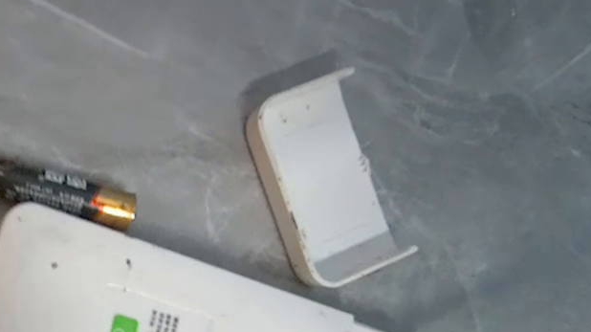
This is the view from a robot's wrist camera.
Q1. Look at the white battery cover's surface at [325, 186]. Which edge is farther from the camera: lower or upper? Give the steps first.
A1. Normal (right, down, forward): (0.54, -0.18, -0.82)
Result: upper

